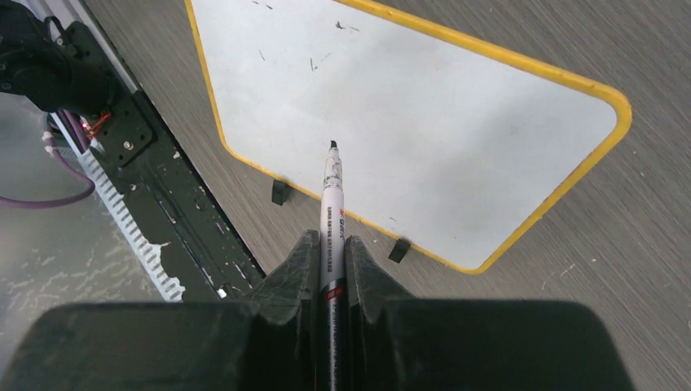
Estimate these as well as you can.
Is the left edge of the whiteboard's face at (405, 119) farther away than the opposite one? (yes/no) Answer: yes
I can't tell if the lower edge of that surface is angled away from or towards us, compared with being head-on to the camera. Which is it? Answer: away
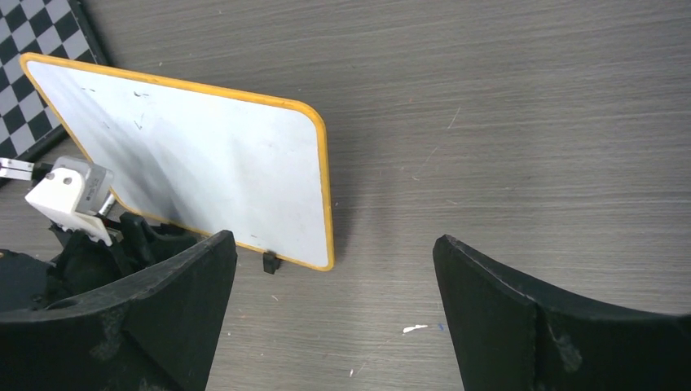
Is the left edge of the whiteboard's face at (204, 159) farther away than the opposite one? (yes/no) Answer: yes
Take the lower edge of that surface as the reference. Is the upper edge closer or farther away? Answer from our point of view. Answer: closer
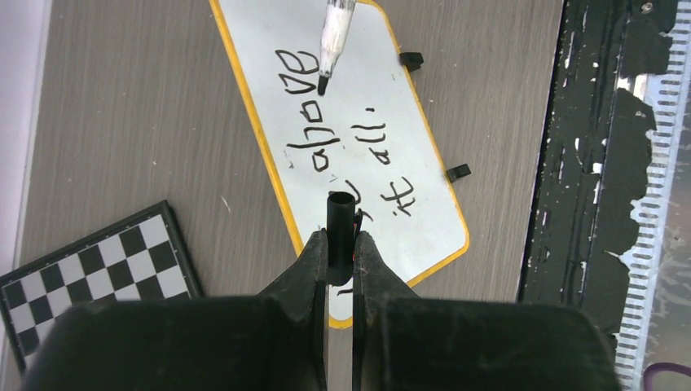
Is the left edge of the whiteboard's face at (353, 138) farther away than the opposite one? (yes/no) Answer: no
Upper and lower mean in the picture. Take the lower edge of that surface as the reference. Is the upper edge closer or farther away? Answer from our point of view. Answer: farther away
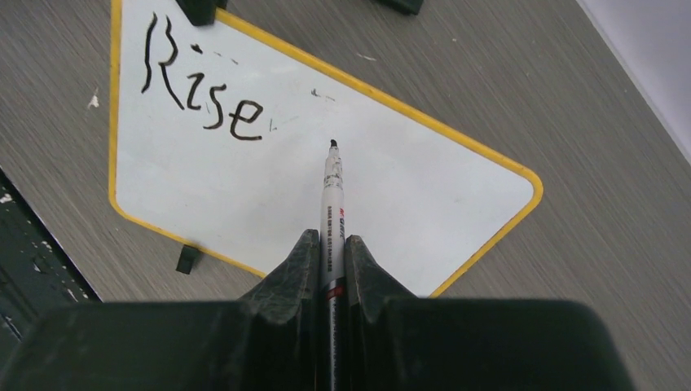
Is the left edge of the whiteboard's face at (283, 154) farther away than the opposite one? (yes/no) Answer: yes
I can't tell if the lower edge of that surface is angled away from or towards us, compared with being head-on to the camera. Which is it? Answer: away
